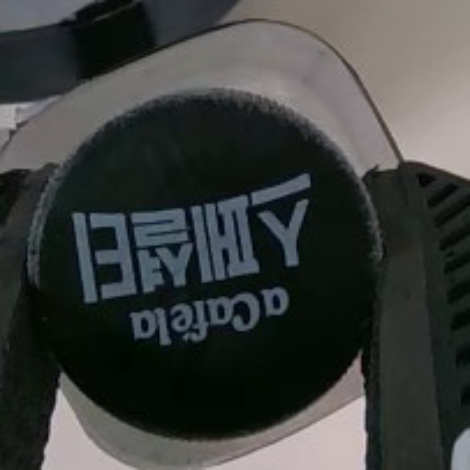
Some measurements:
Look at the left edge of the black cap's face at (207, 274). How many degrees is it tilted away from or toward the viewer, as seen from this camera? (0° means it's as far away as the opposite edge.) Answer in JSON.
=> {"direction": "away", "degrees": 4}
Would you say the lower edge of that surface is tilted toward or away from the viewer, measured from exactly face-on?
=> away
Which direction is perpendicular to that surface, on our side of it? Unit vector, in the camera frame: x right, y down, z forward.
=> (-0.04, 0.13, -0.99)
